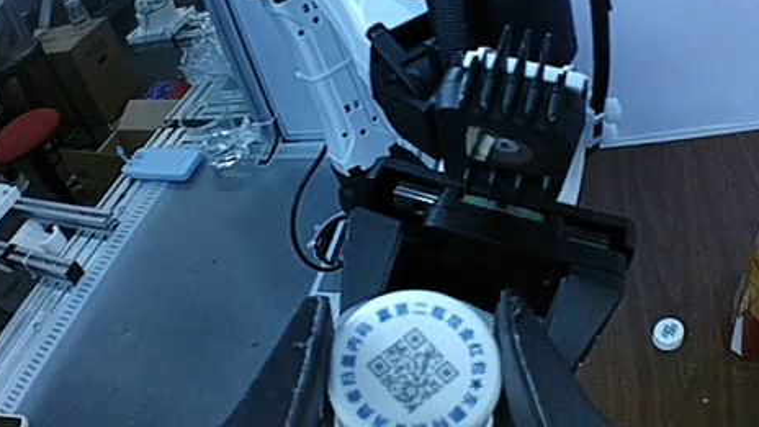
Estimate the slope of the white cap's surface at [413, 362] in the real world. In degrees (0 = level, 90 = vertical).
25 degrees
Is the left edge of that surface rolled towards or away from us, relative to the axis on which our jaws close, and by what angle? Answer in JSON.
{"direction": "away", "degrees": 3}
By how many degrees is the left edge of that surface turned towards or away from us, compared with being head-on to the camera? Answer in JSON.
{"direction": "away", "degrees": 3}
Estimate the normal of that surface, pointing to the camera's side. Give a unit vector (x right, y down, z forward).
[-0.11, -0.35, -0.93]
